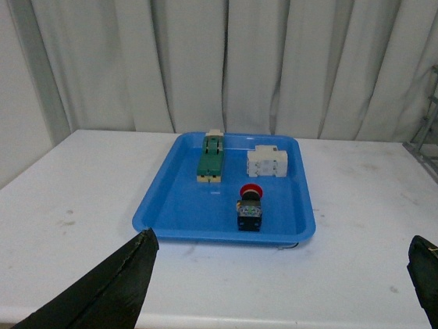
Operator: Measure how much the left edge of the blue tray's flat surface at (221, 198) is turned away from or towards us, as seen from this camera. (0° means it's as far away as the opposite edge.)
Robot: away from us by 2 degrees
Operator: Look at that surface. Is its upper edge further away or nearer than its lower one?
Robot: further away
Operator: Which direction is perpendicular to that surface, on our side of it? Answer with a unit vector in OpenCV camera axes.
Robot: [-0.02, -0.85, -0.52]
